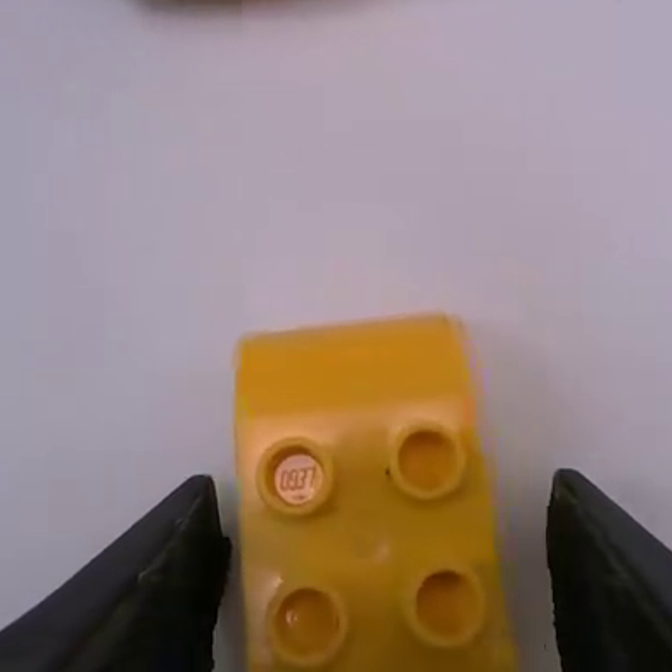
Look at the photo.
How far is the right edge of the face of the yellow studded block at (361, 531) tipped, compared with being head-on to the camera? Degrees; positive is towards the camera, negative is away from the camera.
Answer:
1
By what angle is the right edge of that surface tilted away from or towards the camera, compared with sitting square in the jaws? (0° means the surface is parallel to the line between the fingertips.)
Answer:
Away from the camera by 1°
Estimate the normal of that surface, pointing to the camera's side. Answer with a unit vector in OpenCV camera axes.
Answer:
[-0.05, -0.21, -0.98]
